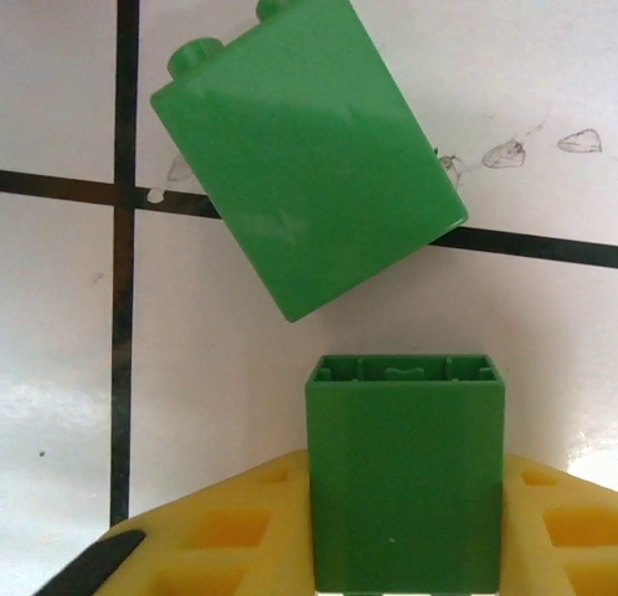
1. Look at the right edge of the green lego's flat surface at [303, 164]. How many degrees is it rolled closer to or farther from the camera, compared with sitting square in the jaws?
0 degrees
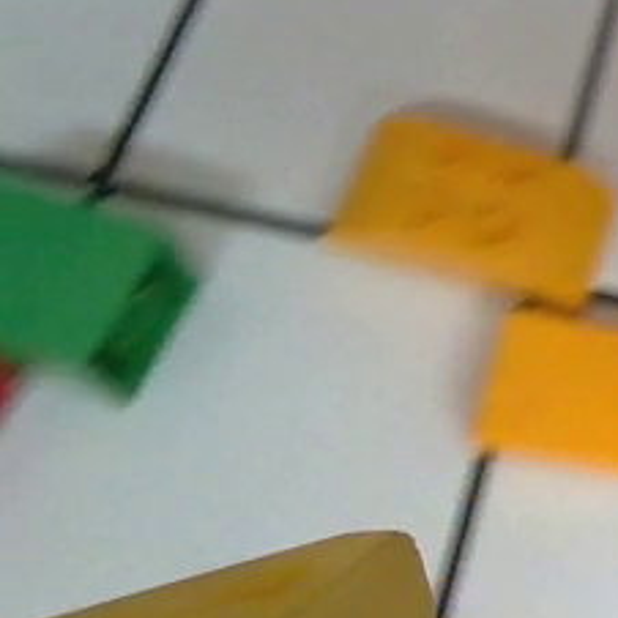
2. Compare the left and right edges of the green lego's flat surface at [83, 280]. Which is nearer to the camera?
right
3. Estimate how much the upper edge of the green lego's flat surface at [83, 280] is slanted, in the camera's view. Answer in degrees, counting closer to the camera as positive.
-19
